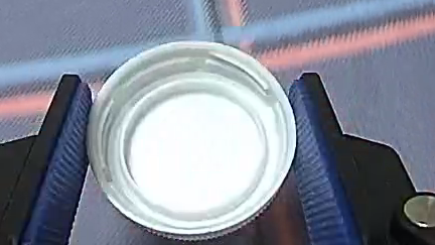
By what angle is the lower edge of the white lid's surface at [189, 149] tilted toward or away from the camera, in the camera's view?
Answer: 19 degrees toward.
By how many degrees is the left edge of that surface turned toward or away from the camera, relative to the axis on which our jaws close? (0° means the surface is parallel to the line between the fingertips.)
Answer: 2 degrees away.
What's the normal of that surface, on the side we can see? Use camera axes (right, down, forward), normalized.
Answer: (0.02, -0.36, -0.93)
